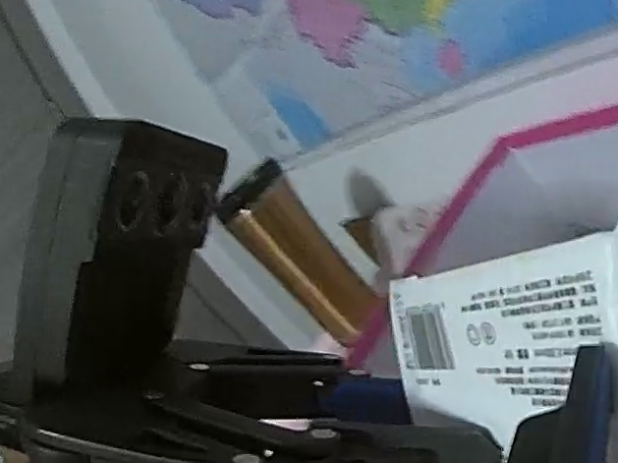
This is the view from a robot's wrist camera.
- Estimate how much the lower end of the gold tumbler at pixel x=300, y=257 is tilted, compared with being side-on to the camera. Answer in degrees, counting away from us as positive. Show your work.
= Ends: lower x=365, y=330; upper x=240, y=180
Axis, upper to lower (right, down, forward): (0.62, 0.73, 0.30)
Result: 19
